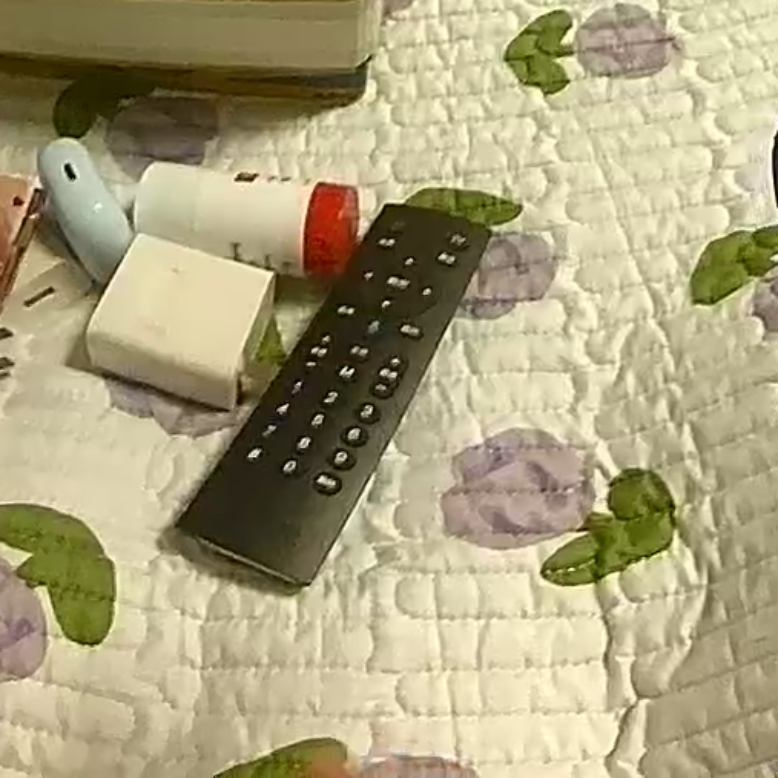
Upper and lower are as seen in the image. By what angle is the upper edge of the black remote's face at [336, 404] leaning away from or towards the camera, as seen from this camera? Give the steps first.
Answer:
Normal (right, down, forward): (-0.01, -0.51, -0.86)
Result: 30 degrees away from the camera
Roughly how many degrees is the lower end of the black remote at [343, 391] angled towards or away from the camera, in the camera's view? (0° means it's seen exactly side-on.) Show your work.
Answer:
Ends: lower [233, 567]; upper [445, 206]
Axis, upper to lower (right, down, forward): (-0.39, 0.79, -0.47)
Result: 28 degrees towards the camera
